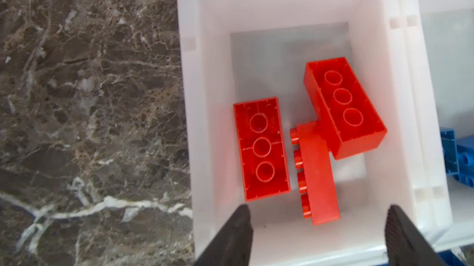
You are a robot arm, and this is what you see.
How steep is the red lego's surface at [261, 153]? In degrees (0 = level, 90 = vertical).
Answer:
1 deg
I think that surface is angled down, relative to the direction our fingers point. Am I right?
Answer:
Nope
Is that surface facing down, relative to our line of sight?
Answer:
Yep
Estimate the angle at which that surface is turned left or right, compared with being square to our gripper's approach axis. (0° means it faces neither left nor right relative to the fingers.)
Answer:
Right by 8 deg
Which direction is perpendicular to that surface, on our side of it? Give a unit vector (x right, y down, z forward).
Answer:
(-0.17, 0.10, -0.98)
